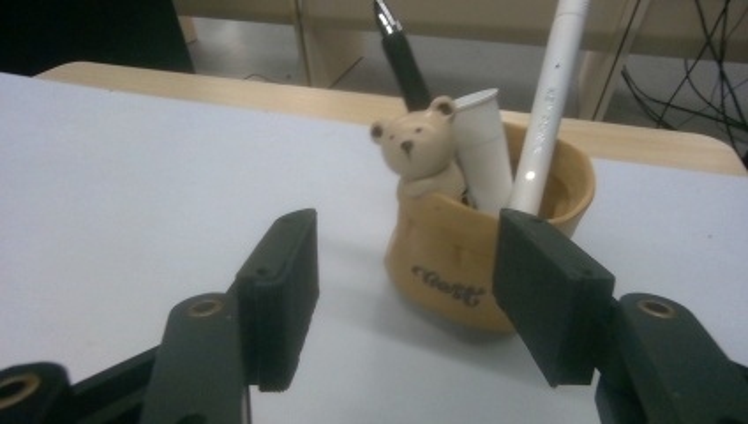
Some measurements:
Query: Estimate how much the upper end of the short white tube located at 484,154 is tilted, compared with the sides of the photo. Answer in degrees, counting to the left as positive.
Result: 10
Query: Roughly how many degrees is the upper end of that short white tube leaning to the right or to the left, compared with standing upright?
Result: left by 23°
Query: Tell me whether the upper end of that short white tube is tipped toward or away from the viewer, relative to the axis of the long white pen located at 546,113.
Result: toward
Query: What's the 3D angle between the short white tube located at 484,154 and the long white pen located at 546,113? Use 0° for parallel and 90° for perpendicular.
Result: 29°
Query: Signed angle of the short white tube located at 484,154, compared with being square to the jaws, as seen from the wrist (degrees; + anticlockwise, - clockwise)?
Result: 14
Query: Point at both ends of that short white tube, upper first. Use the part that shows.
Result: 472,93 and 495,214
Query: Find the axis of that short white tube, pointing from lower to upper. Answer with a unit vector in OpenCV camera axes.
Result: [-0.23, -0.96, -0.17]
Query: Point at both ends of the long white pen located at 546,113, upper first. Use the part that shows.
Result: 574,0 and 523,211
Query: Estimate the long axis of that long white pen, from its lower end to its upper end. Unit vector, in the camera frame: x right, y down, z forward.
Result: [0.24, -0.97, 0.01]
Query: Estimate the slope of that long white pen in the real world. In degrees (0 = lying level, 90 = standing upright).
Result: 44°
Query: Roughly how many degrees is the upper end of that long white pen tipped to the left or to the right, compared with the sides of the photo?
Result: right by 14°
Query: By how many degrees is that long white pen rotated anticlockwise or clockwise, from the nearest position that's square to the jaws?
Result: clockwise by 14°
